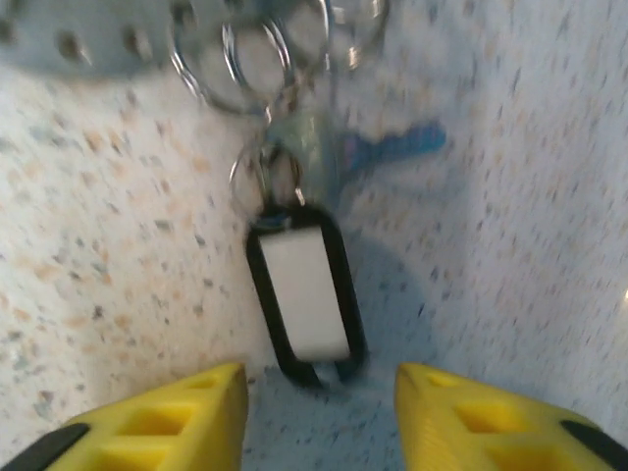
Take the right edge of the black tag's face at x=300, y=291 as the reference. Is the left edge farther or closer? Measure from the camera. Closer
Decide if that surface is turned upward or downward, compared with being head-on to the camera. Down
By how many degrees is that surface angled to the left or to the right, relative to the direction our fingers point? 13 degrees right
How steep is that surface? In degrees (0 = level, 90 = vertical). 13 degrees
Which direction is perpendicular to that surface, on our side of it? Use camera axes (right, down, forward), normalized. [0.22, 0.32, -0.92]
